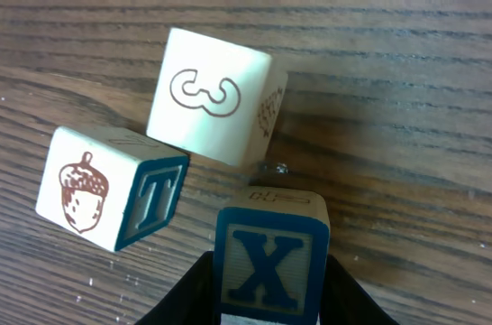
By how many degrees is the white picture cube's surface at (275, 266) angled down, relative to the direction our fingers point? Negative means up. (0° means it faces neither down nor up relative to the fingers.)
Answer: -17
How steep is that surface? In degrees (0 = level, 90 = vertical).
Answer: 2°
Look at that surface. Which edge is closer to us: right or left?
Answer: right
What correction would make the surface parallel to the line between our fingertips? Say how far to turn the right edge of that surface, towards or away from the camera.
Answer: turn it 8° away from the camera
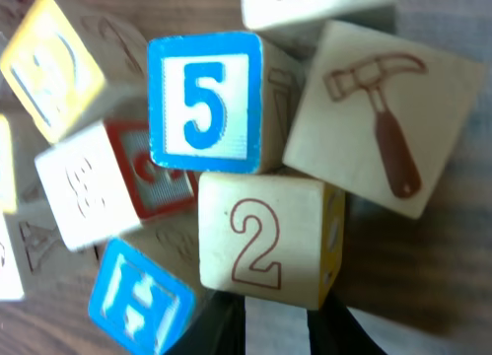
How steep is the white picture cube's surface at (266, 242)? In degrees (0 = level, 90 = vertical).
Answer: 4°
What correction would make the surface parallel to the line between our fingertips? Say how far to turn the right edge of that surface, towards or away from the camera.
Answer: turn it 15° away from the camera
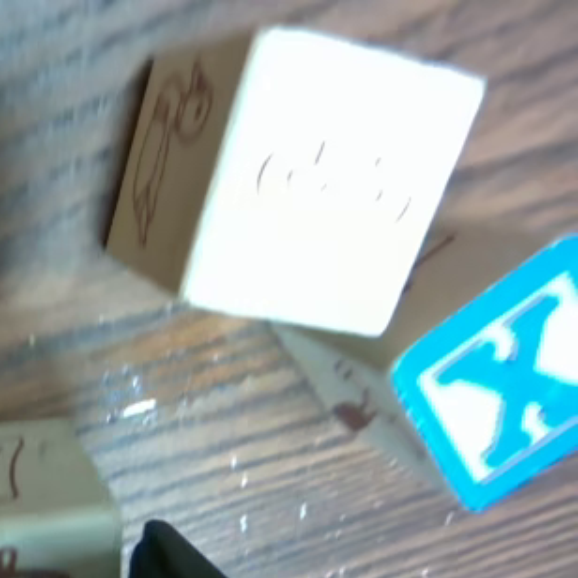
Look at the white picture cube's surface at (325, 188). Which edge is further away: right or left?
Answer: right
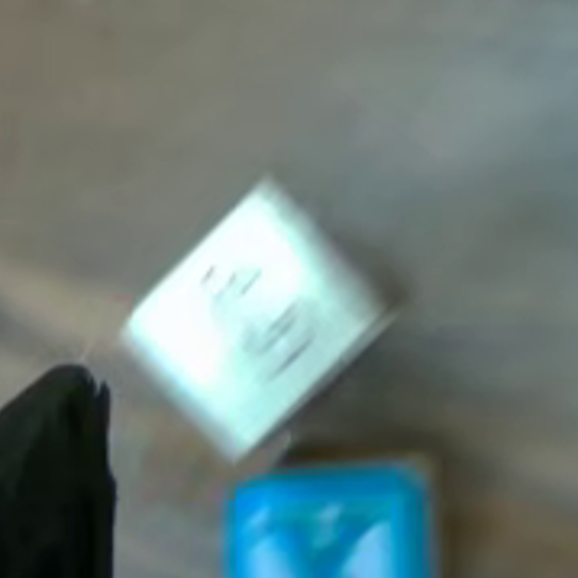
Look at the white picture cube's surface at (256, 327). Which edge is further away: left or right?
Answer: left
